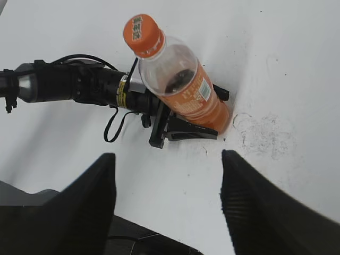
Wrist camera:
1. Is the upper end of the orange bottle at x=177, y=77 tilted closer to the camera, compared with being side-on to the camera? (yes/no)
Yes.
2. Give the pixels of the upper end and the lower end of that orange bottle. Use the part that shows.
x=128, y=20 and x=222, y=131
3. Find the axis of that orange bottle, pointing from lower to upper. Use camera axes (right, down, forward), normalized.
x=-0.46, y=-0.36, z=-0.81
